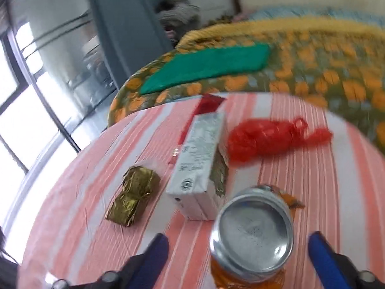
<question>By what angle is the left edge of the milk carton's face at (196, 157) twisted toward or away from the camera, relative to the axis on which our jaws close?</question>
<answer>away by 8 deg</answer>
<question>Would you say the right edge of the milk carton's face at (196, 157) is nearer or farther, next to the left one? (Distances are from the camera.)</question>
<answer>nearer</answer>
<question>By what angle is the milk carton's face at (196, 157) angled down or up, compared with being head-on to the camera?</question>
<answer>up by 47 deg</answer>
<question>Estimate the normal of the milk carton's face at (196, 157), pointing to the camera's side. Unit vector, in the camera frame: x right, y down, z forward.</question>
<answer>(-0.30, -0.75, -0.60)</answer>
